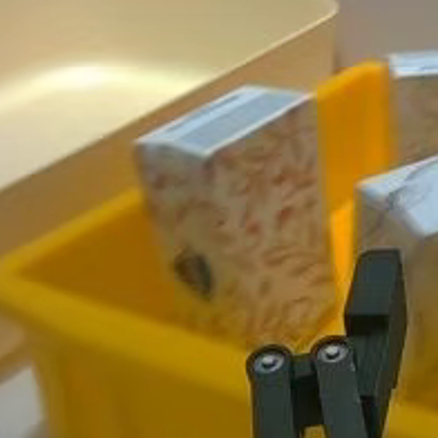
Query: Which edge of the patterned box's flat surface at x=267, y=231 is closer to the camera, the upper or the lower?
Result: Upper
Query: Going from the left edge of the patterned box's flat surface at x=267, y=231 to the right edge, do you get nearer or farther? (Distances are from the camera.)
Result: Farther
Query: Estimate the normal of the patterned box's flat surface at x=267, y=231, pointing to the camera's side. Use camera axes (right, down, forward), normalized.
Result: x=0.74, y=0.17, z=-0.65
